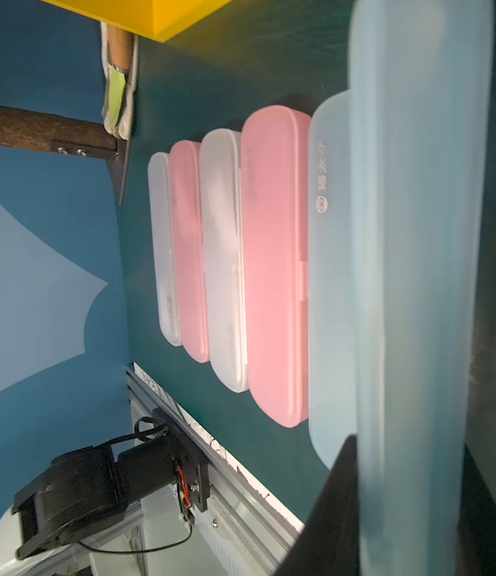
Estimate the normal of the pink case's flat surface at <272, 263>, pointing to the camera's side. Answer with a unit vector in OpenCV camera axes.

x=-0.88, y=0.12, z=-0.46

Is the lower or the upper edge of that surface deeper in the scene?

Lower.

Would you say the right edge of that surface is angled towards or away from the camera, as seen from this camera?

Towards.

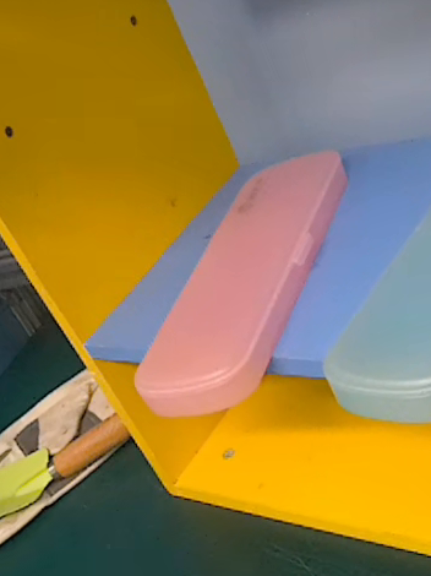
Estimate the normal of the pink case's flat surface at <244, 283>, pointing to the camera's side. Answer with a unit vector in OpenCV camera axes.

x=-0.42, y=-0.80, z=-0.44

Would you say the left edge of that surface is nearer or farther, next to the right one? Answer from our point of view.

Farther.

